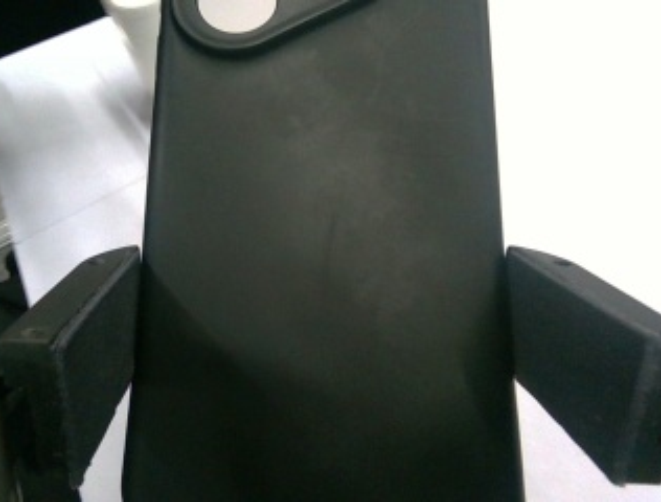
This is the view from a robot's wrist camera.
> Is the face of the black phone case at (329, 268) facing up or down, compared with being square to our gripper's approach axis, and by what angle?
26 degrees up.
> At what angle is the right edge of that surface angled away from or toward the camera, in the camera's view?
6 degrees away.
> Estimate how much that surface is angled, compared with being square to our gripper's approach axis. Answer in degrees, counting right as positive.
-2
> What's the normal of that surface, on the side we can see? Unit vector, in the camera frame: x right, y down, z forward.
(0.10, -0.14, -0.98)
